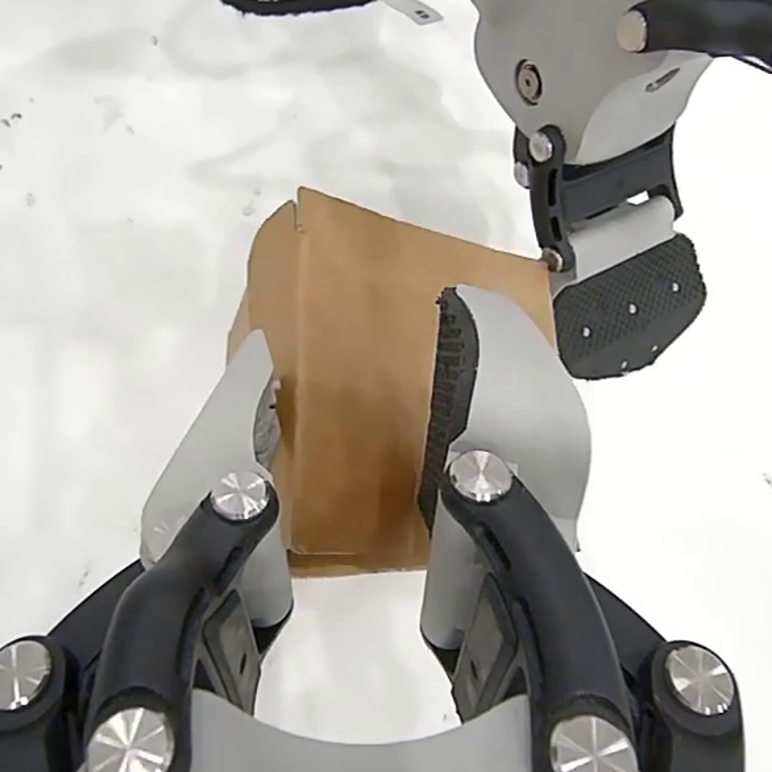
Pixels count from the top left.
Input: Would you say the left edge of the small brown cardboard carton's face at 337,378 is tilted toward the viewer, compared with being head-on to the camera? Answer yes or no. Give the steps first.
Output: Normal (right, down, forward): (0.57, -0.20, -0.80)
Result: yes
